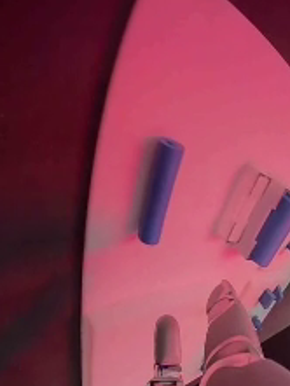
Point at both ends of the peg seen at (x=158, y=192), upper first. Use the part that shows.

(x=174, y=139) and (x=145, y=244)

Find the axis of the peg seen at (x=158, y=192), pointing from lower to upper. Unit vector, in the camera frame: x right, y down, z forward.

[0.25, -0.89, -0.38]

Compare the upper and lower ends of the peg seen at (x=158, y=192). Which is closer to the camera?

upper

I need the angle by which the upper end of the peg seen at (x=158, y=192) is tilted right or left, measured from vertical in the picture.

right by 15 degrees

